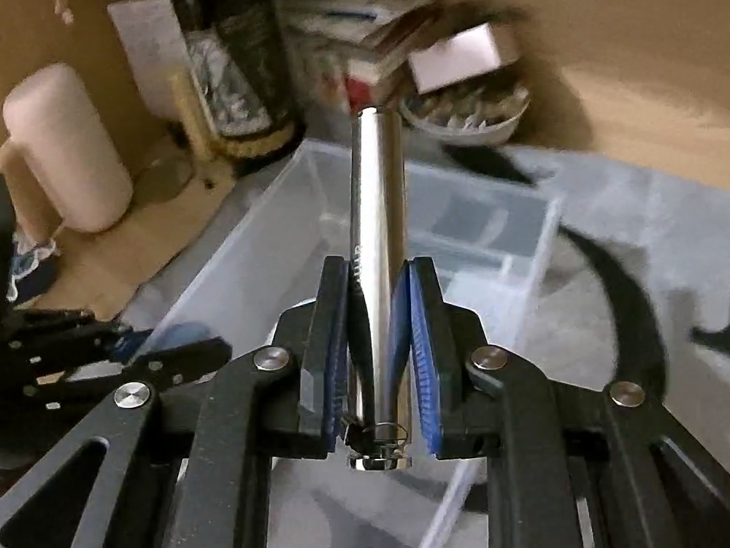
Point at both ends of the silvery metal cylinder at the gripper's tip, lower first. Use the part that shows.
(378, 469) and (379, 108)
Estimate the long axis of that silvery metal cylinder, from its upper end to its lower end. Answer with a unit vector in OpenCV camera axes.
[-0.01, 0.97, -0.26]
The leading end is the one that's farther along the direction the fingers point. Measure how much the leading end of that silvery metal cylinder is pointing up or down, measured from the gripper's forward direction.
Up by 46 deg.
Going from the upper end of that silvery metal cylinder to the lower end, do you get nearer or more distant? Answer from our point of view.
Nearer.
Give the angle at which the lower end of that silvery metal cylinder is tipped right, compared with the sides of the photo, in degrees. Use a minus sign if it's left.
0
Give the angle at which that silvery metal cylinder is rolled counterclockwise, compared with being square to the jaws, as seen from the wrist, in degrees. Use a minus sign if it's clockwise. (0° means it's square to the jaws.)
0
